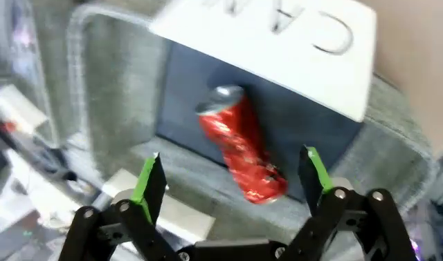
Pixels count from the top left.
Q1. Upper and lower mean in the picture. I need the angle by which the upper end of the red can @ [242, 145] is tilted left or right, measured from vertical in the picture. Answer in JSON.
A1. {"direction": "left", "degrees": 24}

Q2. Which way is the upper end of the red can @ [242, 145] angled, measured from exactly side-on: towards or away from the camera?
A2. towards

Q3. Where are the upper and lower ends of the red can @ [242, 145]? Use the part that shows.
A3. [216, 88] and [267, 202]

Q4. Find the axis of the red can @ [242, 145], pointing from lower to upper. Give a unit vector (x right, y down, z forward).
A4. (-0.38, -0.80, -0.47)

